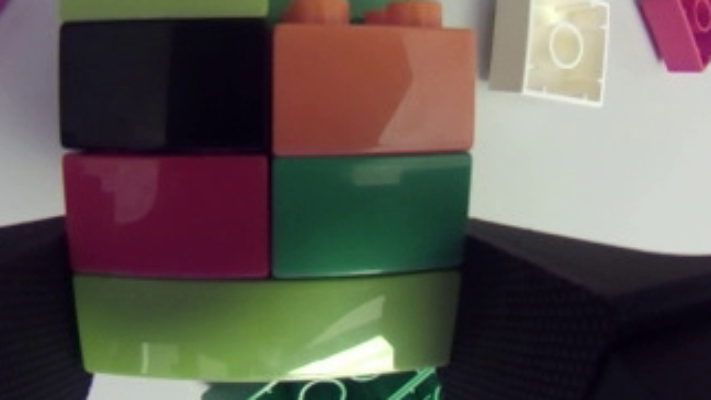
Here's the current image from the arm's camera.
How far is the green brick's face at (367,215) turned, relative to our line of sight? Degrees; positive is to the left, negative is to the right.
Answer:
-15
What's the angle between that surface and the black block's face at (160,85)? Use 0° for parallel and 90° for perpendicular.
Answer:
2°
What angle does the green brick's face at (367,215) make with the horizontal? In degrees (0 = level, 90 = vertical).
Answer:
2°
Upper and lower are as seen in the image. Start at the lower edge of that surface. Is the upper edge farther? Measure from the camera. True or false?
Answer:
false
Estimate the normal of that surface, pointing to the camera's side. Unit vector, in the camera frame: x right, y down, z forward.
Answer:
(0.23, 0.26, -0.94)
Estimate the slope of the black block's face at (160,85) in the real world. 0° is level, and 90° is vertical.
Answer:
3°
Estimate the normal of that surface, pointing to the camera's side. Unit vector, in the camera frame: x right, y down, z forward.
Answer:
(0.22, 0.24, -0.95)
